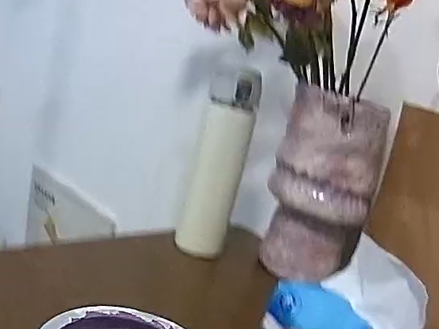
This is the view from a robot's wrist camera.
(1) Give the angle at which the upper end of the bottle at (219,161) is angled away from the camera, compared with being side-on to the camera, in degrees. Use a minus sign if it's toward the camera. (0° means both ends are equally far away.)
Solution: -13
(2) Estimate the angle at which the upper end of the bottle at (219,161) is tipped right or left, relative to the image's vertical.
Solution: 13 degrees right
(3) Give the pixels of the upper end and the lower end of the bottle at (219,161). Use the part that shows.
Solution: (241,66) and (195,256)
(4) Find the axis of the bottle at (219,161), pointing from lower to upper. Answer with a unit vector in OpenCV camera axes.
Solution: x=0.24, y=-0.95, z=-0.22
